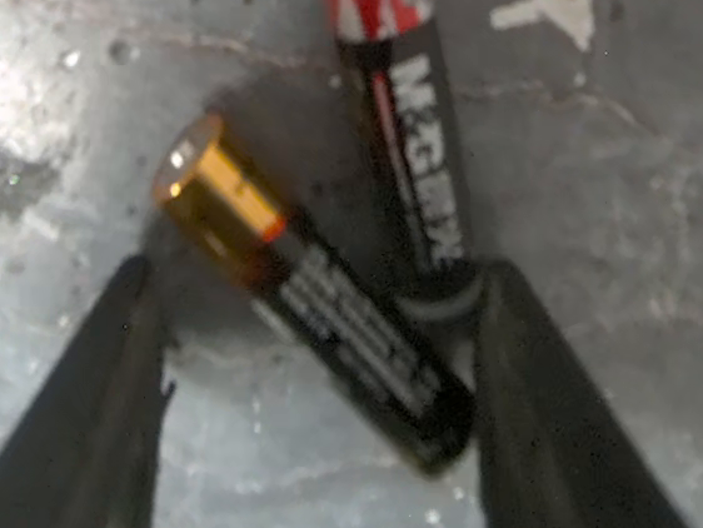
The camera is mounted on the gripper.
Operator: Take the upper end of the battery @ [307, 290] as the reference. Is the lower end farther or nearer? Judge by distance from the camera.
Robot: farther
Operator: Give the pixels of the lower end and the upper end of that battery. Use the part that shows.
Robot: [464, 449] and [170, 150]
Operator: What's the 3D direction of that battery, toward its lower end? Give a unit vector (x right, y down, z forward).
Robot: x=0.68, y=0.59, z=0.43
